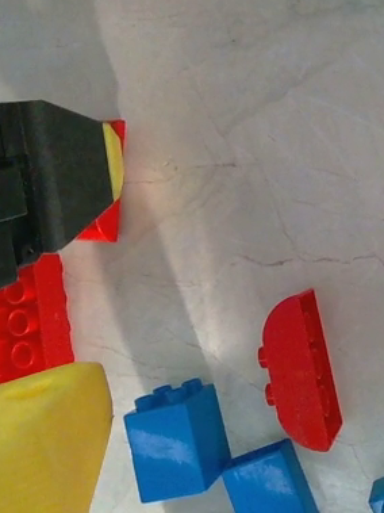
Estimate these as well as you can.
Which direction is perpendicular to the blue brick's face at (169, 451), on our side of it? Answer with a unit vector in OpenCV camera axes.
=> (-0.41, 0.03, -0.91)
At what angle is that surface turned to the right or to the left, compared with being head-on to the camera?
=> 27 degrees to the left
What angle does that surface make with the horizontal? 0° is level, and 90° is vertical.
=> 2 degrees
